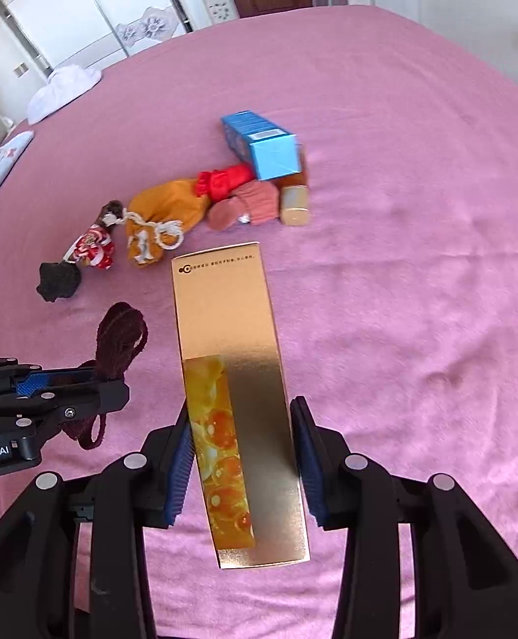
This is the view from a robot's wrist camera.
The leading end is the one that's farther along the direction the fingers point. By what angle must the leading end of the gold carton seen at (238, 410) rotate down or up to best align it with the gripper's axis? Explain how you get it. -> Ends: upper (214, 249); lower (265, 569)
Axis, lower to upper (right, down, forward): x=-0.17, y=-0.96, z=0.22
Fingers: x=-0.06, y=-0.22, z=0.97
Result: Turn it 63 degrees down
